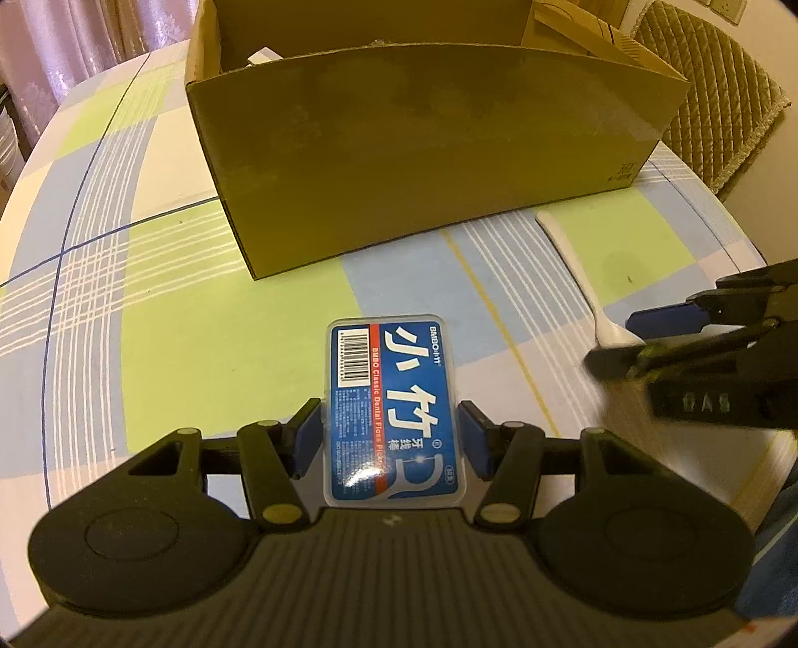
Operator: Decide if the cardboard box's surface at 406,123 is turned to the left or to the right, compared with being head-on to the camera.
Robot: Right
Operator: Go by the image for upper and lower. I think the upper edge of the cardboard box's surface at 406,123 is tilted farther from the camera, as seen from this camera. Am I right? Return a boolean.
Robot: False
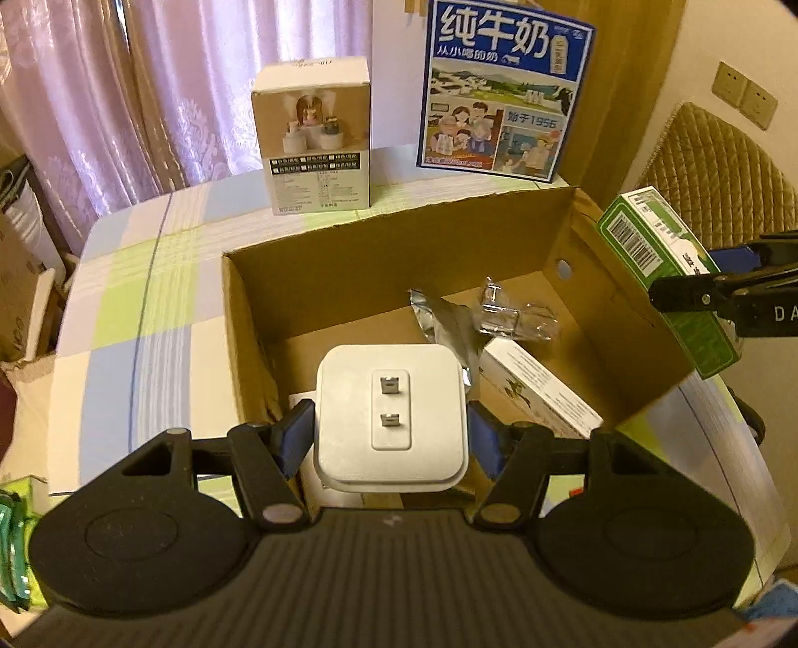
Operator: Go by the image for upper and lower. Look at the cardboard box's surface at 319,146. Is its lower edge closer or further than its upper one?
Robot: Further
